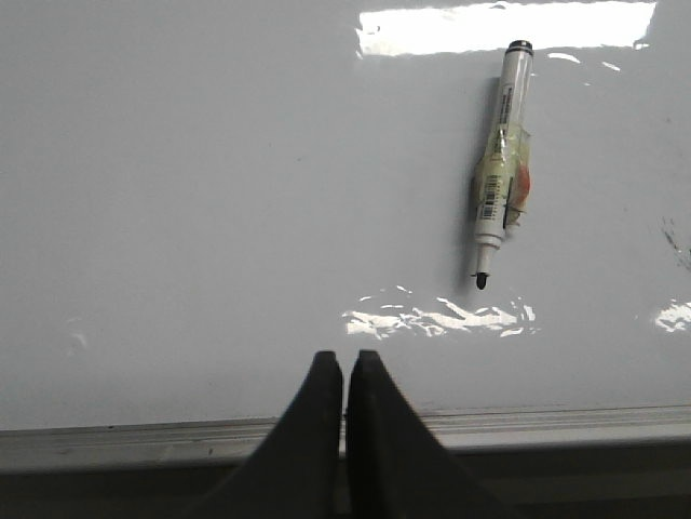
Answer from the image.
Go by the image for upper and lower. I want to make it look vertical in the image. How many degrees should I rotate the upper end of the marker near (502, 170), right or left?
Turn it 9° left

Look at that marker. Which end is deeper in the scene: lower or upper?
Upper

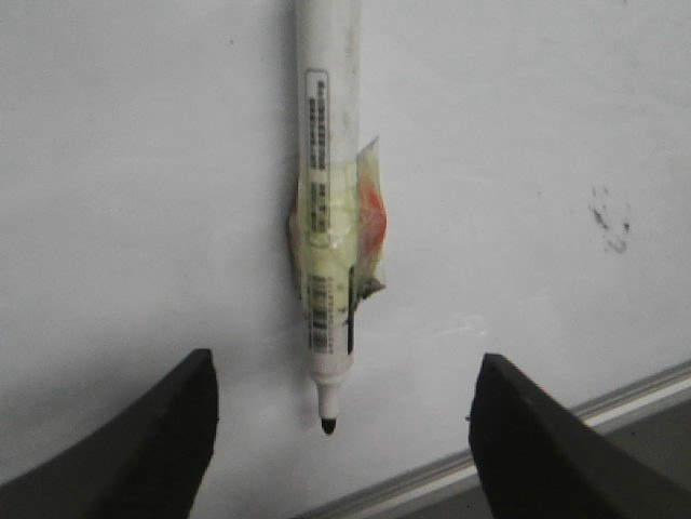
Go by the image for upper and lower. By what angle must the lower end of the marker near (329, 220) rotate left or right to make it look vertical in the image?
0°

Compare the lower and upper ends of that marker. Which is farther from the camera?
Lower

